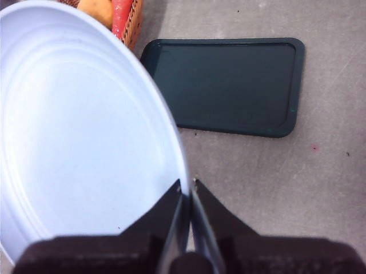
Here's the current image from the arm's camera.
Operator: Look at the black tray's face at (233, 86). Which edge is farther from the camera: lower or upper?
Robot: the upper edge
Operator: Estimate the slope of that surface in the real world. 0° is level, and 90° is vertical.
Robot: 1 degree
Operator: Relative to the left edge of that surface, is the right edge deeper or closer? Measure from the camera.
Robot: closer
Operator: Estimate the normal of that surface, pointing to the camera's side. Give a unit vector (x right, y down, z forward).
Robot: [-0.29, -0.38, -0.88]
